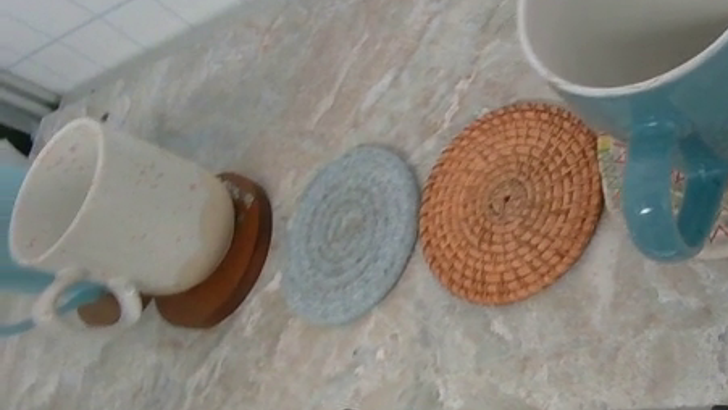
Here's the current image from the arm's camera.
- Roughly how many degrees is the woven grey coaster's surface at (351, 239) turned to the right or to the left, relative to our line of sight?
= left by 46 degrees
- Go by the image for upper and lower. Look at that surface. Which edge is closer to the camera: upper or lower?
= lower
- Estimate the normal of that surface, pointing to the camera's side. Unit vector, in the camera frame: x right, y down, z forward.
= [-0.67, -0.34, -0.66]
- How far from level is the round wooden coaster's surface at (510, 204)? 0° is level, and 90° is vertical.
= 1 degree
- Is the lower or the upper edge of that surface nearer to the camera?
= lower
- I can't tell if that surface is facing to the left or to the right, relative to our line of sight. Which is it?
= left
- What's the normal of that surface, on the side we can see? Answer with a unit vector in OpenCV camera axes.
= [-0.68, -0.33, -0.65]
